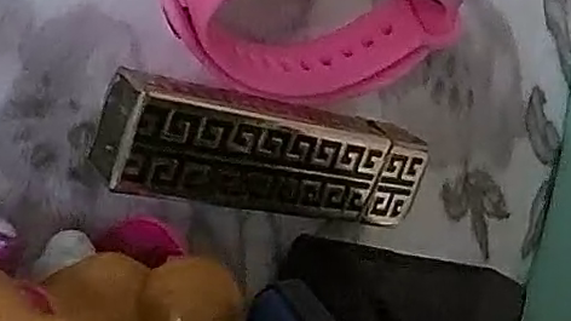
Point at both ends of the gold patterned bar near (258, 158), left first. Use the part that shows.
(93, 130) and (422, 186)

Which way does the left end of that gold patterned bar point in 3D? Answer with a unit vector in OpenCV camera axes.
x=-0.77, y=-0.14, z=-0.62

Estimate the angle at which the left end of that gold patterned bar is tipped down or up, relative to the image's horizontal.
Up by 10 degrees

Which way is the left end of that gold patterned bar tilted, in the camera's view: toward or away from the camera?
Toward the camera

